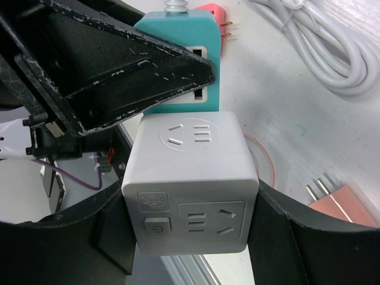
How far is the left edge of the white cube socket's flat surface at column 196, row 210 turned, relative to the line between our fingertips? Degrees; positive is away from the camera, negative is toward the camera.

-2

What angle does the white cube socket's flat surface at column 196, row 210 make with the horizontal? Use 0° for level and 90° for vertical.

50 degrees

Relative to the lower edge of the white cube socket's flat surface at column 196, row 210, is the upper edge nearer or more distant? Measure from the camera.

nearer

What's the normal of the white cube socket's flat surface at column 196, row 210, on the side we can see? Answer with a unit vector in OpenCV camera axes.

(0.01, 0.52, -0.85)

